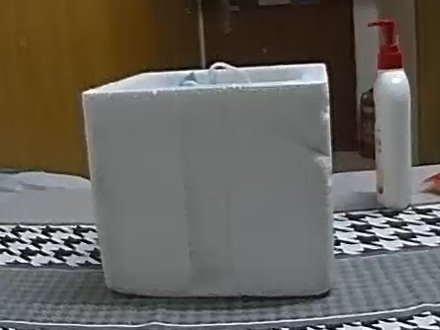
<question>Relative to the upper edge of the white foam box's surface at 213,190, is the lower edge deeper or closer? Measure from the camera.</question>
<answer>Deeper</answer>
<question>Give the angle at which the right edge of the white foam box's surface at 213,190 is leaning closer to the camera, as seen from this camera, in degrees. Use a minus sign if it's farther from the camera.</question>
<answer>9</answer>
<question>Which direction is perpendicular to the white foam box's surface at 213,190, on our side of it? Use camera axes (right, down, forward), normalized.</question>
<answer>[-0.14, 0.24, -0.96]</answer>
